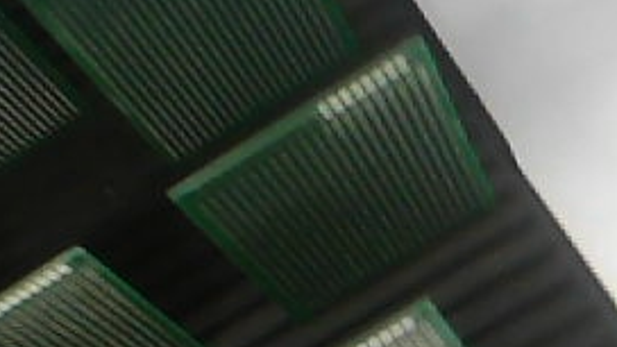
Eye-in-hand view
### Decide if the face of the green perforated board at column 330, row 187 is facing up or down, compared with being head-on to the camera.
down

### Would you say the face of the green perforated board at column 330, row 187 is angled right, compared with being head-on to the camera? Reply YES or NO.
YES

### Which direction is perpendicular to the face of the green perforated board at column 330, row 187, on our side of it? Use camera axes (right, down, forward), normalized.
x=0.44, y=0.70, z=-0.56

